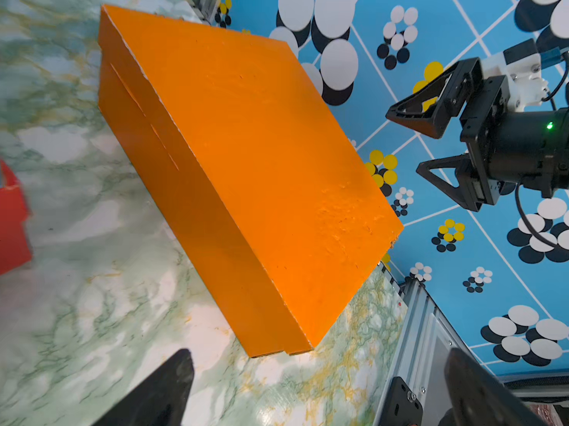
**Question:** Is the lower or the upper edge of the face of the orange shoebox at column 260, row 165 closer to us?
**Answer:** Lower.

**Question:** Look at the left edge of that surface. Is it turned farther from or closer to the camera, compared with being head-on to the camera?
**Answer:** Closer.

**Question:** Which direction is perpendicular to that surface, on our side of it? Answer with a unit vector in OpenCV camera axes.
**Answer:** x=0.54, y=-0.43, z=-0.72

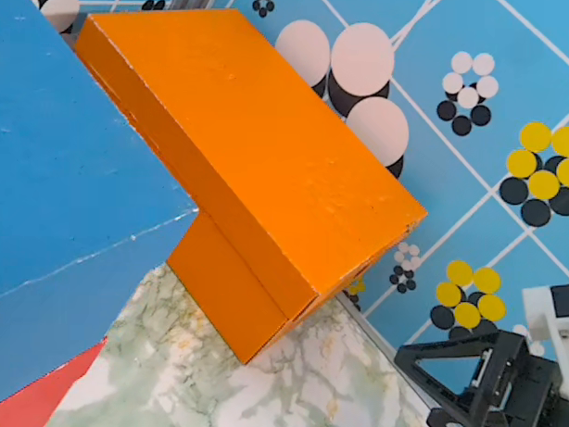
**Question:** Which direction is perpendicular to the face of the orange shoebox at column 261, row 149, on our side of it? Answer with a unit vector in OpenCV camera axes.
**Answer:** x=0.56, y=-0.63, z=-0.54

